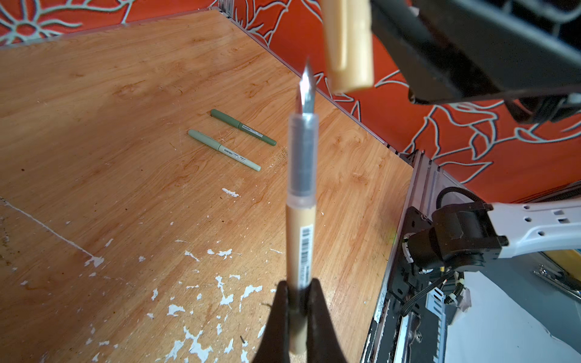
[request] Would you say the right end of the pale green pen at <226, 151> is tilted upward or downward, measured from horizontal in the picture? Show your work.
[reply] Ends: right <260, 169>; left <188, 130>
Result: down
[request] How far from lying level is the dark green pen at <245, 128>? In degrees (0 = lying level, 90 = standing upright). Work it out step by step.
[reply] Ends: right <276, 144>; left <211, 110>
Axis, left to right (right, down, forward): x=0.90, y=0.42, z=0.12
Up: x=0.32, y=-0.48, z=-0.82
Result: 1 degree
